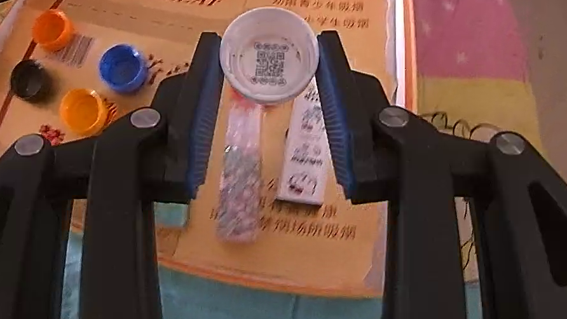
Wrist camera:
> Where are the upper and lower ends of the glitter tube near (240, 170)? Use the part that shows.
(244, 97) and (237, 243)
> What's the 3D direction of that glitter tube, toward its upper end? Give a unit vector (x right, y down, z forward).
x=0.00, y=-0.97, z=0.26
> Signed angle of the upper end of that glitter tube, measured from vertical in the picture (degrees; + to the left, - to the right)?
-3
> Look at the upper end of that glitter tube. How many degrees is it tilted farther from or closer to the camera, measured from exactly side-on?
farther by 14°
